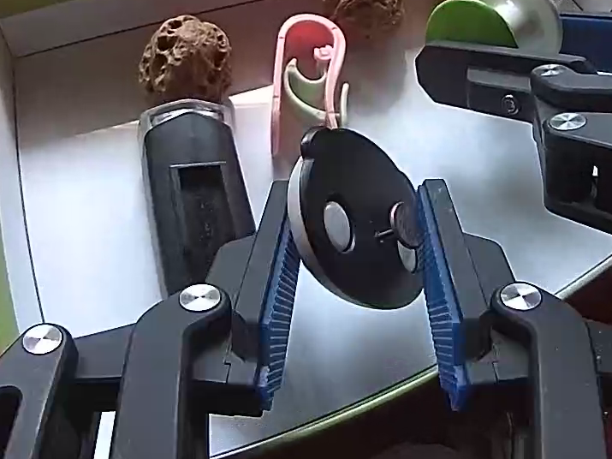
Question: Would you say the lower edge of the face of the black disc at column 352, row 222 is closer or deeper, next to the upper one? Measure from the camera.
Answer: Closer

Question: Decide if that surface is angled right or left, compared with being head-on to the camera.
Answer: Right

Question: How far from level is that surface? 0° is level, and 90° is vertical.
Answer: 36°

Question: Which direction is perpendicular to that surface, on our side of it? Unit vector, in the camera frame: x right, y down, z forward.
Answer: [0.65, -0.22, -0.73]

